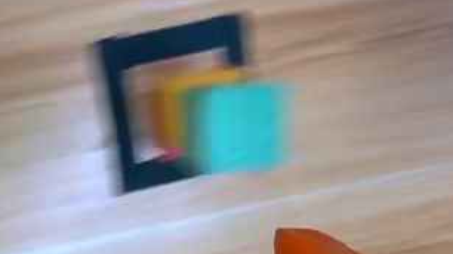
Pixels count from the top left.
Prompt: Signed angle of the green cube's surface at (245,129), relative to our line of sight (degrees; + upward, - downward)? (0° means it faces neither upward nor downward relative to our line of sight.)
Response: -2

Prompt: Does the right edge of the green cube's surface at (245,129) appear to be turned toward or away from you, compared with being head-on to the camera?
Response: away

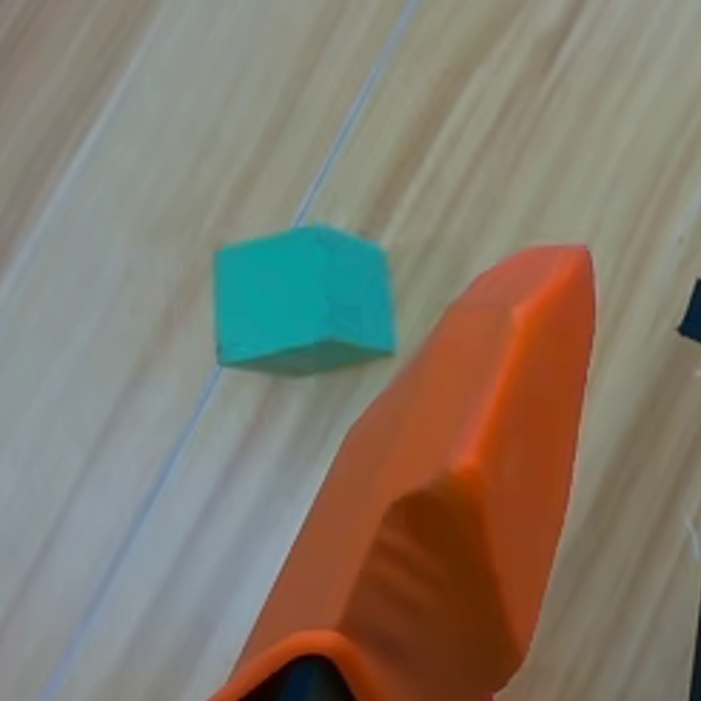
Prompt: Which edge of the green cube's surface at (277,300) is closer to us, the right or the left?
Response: right

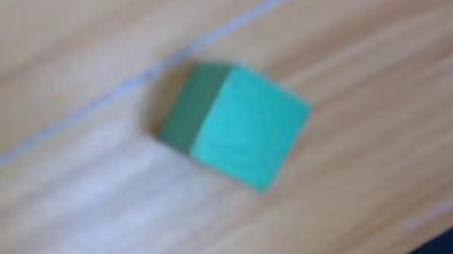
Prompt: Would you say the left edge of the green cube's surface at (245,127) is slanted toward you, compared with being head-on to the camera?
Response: yes

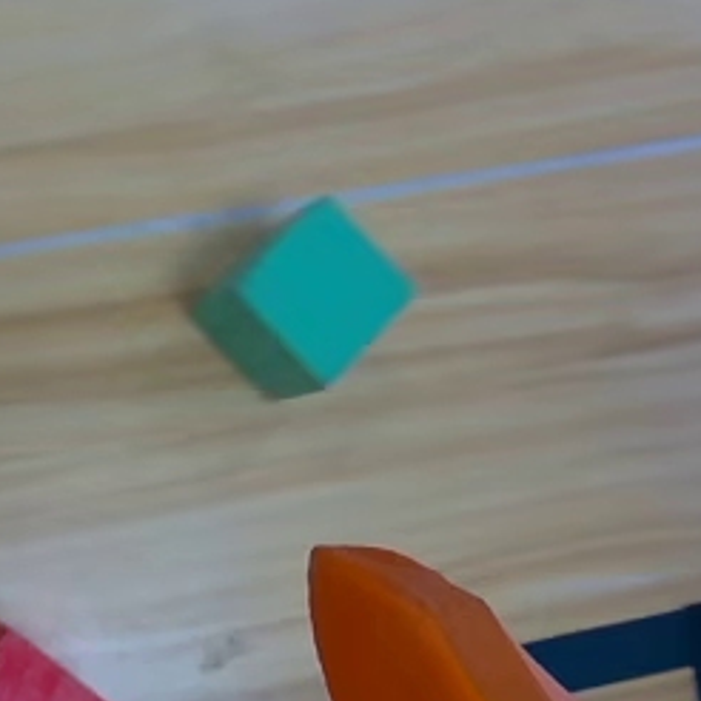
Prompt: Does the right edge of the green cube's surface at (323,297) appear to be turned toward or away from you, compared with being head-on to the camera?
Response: away

